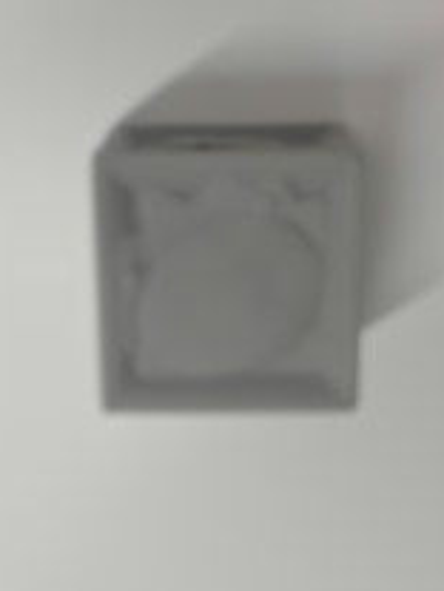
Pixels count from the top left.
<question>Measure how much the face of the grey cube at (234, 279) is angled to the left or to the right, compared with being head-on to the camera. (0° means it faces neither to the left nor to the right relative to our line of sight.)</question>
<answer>to the right by 2°</answer>
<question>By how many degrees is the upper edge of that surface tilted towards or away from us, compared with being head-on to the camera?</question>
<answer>towards us by 10°</answer>
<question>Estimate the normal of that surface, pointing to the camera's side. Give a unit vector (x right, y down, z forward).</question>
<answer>x=0.02, y=0.18, z=-0.98</answer>
